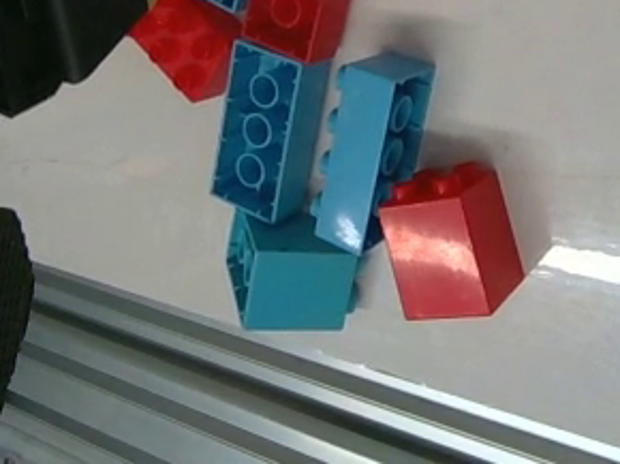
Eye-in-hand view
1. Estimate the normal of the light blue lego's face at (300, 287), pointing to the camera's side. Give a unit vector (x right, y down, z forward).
[0.24, 0.45, -0.86]
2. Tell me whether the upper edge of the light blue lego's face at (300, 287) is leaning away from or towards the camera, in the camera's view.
towards the camera
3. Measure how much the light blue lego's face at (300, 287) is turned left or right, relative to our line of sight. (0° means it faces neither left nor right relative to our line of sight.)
15 degrees right
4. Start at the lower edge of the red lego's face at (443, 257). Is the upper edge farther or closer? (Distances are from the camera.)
closer
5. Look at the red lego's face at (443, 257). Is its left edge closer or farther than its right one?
farther
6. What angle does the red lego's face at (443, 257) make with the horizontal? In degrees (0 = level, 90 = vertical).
1 degree
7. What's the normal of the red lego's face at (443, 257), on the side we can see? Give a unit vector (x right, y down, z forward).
[-0.54, 0.31, -0.79]
